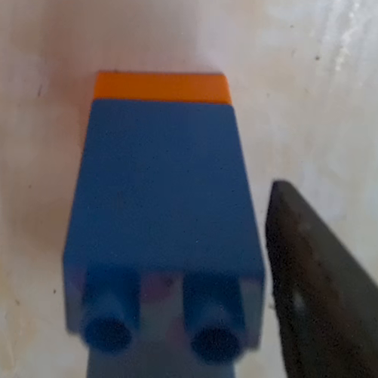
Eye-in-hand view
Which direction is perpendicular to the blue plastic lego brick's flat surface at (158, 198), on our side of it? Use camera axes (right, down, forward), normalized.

(0.05, -0.72, -0.70)

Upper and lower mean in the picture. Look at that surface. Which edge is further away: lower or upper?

Upper.

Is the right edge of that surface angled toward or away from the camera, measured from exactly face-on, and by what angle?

2 deg away.

